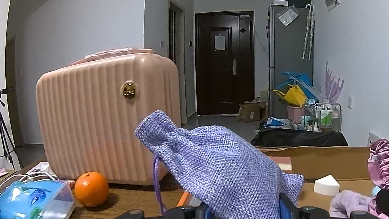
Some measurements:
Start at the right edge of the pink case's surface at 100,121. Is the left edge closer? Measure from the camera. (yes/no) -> no
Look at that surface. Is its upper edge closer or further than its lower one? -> closer
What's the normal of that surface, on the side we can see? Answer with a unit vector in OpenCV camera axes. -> [-0.20, 0.17, -0.96]
